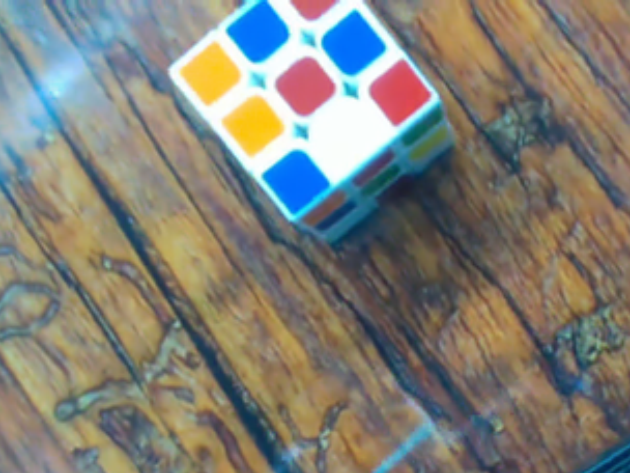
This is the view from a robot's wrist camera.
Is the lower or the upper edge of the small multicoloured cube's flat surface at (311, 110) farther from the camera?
Upper
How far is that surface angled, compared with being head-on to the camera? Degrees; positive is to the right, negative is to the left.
-13
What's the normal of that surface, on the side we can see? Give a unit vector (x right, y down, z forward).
x=-0.22, y=-0.10, z=-0.97
